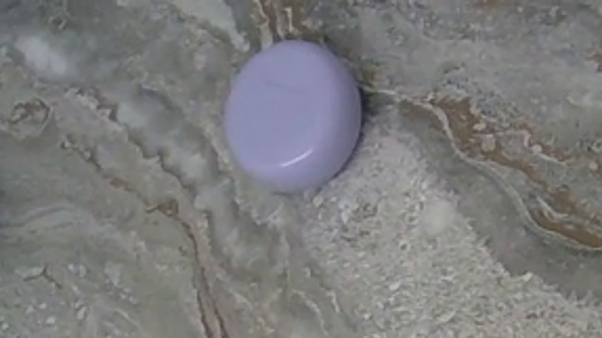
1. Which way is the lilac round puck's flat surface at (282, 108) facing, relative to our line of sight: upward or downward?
up
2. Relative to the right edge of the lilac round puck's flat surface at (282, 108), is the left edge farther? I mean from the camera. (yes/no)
yes
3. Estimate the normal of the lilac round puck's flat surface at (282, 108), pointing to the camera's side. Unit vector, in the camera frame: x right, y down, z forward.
x=-0.54, y=-0.37, z=-0.76
